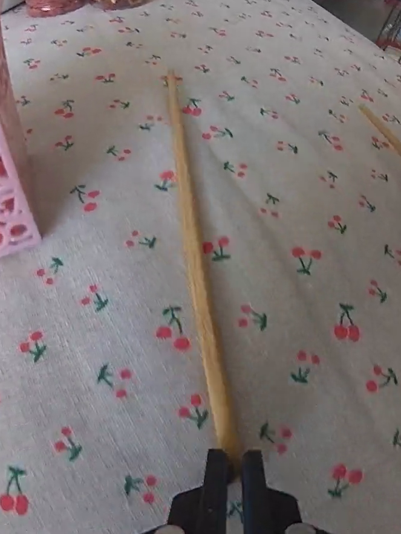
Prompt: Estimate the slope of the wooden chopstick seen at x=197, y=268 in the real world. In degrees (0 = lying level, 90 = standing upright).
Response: 1 degree

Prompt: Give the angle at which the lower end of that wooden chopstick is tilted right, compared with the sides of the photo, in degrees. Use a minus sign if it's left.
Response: 9

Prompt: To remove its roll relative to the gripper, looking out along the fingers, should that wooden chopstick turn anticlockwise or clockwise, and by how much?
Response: turn it clockwise by 11 degrees

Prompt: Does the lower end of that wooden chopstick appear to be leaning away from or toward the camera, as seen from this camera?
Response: toward

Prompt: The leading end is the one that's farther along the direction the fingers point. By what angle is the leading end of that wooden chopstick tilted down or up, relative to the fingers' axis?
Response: up by 62 degrees

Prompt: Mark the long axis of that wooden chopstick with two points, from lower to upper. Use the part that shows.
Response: x=230, y=468 and x=169, y=70

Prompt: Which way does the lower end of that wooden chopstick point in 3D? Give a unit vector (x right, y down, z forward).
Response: (0.14, 0.87, -0.48)

